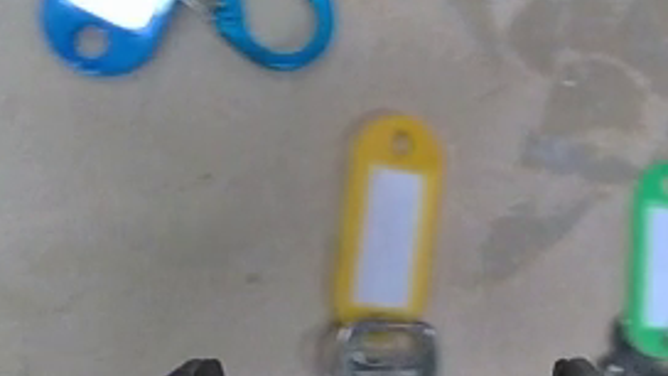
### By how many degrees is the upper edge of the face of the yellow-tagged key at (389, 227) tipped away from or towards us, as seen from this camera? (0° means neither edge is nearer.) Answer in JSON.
{"direction": "none", "degrees": 0}

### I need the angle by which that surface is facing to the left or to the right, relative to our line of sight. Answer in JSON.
{"direction": "right", "degrees": 24}

